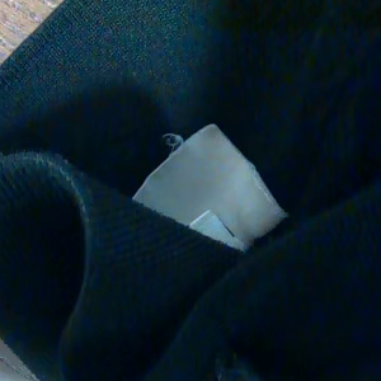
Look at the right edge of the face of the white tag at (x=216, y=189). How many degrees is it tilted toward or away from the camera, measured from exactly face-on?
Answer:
away by 10 degrees
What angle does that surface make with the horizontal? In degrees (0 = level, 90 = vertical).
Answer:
2 degrees
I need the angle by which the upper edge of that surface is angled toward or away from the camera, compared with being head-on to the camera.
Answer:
toward by 7 degrees
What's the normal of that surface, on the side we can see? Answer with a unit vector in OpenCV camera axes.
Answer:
x=0.12, y=0.13, z=-0.98
